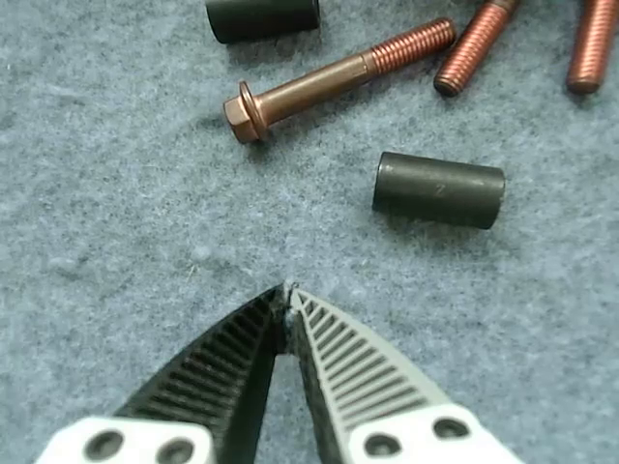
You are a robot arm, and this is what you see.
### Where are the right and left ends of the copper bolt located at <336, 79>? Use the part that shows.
<454, 28> and <230, 125>

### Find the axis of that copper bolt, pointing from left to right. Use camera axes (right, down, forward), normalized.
x=0.92, y=-0.40, z=0.02

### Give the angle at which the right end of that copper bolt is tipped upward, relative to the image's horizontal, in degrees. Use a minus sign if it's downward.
23

